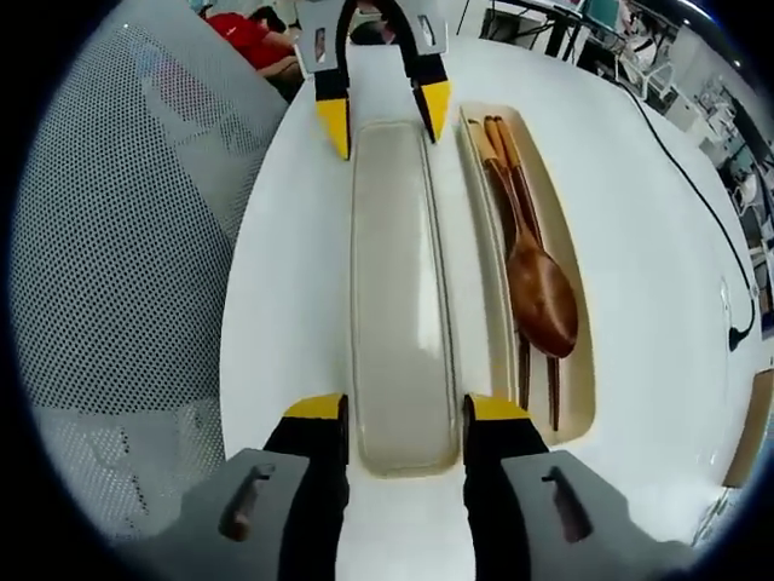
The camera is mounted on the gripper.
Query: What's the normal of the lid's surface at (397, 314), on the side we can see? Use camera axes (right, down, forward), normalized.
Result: (-0.07, -0.30, -0.95)
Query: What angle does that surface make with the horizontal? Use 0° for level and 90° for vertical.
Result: 1 degree.
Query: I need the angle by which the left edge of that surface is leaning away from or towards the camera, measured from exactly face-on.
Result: Away by 2 degrees.
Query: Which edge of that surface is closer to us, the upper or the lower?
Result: Lower.
